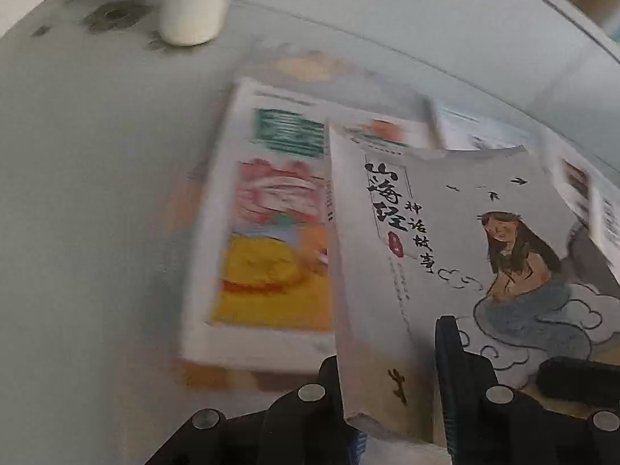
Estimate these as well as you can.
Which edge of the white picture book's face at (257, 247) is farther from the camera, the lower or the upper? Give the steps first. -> Normal (right, down, forward): x=0.25, y=-0.51, z=-0.83
Result: Upper
